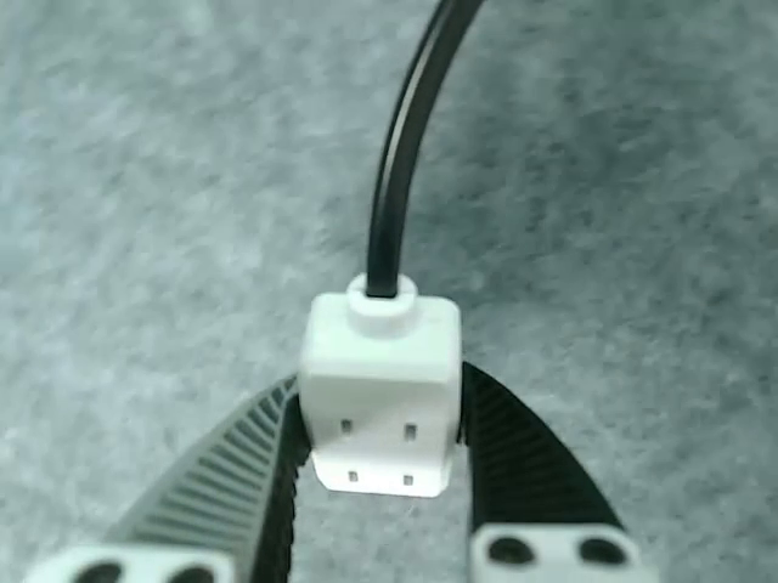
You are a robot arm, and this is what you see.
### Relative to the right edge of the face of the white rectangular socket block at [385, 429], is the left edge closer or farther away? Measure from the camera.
Farther away.

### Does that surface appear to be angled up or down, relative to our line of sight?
Down.

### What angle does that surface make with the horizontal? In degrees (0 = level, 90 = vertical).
16°.

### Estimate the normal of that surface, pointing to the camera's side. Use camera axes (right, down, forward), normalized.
x=-0.10, y=0.58, z=-0.81

